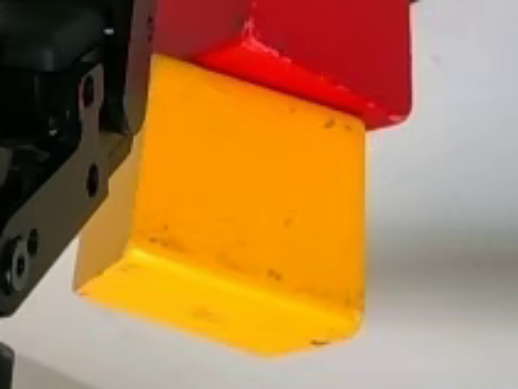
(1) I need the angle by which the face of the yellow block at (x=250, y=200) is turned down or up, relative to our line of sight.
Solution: 17 degrees up.
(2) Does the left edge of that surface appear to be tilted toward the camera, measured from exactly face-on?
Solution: Yes.
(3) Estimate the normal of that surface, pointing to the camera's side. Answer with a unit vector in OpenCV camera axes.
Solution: (0.41, -0.27, -0.87)
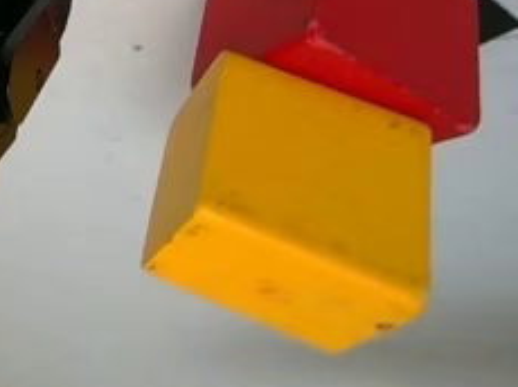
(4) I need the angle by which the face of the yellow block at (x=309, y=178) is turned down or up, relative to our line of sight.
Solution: 26 degrees up.
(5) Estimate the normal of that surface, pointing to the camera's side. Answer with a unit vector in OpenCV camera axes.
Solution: (0.38, -0.38, -0.85)
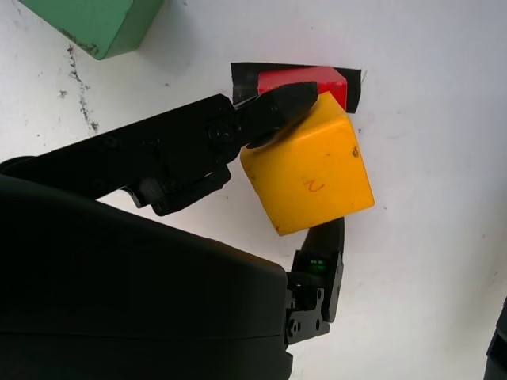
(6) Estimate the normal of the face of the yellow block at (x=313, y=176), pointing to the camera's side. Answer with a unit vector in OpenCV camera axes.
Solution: (-0.06, 0.53, -0.85)
